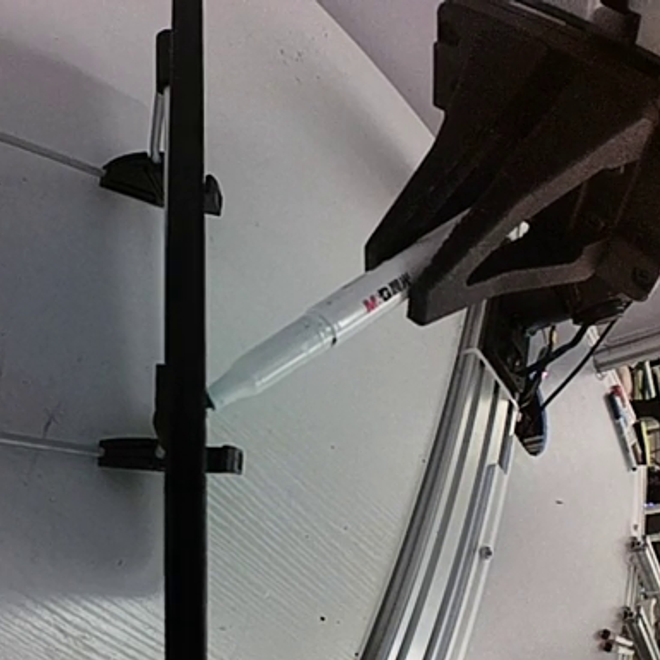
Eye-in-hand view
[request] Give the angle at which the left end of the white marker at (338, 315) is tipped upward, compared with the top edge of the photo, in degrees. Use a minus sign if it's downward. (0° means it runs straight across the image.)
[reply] -36
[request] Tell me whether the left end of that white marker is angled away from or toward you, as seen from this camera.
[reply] Toward
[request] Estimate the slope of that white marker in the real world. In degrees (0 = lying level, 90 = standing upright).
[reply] 21 deg
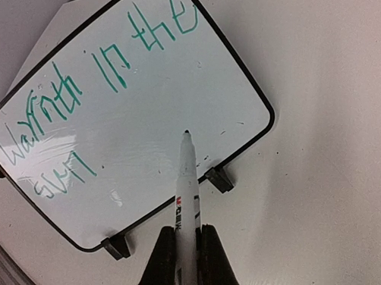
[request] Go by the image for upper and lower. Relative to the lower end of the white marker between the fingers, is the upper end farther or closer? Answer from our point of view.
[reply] Farther
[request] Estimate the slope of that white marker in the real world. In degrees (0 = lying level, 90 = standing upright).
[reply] 25 deg
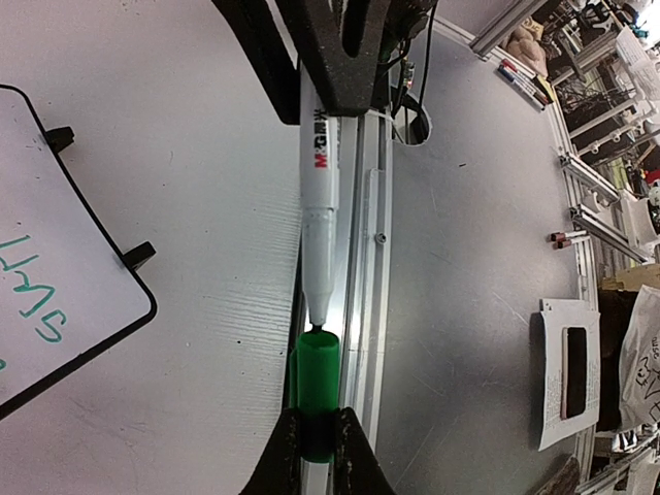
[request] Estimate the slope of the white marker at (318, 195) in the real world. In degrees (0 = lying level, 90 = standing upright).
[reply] 18 deg
